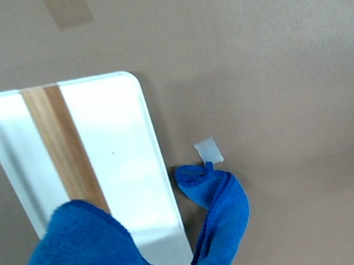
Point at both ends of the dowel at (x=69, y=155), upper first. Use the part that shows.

(x=36, y=86) and (x=98, y=216)

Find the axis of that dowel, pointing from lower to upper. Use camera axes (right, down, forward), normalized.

(-0.27, -0.94, -0.21)

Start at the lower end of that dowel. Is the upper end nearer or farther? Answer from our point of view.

nearer

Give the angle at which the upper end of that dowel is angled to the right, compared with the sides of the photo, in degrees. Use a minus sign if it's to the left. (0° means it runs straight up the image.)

-25

